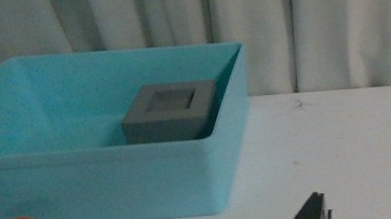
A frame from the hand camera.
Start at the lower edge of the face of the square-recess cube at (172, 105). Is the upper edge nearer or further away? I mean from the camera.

Further away

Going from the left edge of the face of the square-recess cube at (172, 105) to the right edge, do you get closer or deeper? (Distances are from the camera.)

Closer

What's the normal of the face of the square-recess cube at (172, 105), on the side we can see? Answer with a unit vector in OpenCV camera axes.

(-0.18, -0.84, -0.52)

